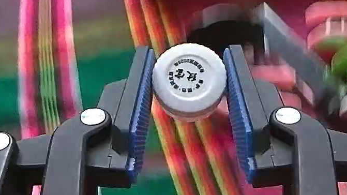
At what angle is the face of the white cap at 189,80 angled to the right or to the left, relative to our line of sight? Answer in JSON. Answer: {"direction": "left", "degrees": 3}
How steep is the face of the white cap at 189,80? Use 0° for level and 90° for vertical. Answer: 10°
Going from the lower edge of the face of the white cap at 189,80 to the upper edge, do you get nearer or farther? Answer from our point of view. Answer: farther
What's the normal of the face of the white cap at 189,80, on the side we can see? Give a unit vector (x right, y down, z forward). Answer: x=-0.09, y=-0.18, z=-0.98
